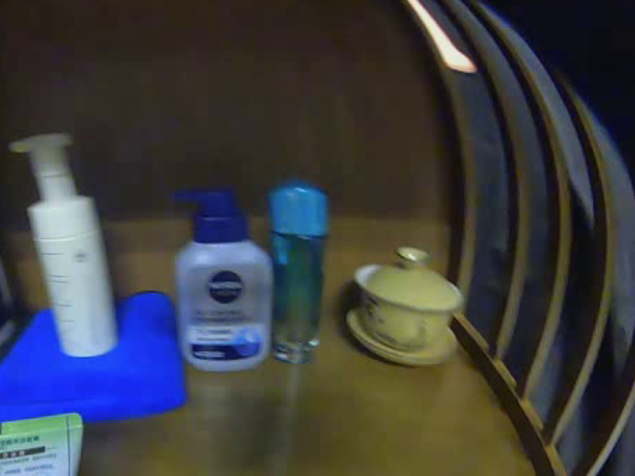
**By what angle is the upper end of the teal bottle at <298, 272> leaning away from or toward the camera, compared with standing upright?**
2 deg toward.

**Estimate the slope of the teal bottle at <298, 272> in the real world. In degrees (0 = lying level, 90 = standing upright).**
88 deg.

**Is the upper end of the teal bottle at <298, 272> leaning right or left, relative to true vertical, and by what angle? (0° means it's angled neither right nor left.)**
1 deg left.

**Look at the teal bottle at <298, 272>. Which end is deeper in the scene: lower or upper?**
Lower.

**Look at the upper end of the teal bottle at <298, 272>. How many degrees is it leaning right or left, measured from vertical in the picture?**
1 deg right.

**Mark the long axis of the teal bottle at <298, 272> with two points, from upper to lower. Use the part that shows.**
<294, 181> and <292, 363>

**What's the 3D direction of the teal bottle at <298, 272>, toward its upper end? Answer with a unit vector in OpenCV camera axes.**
[0.05, -0.94, -0.33]

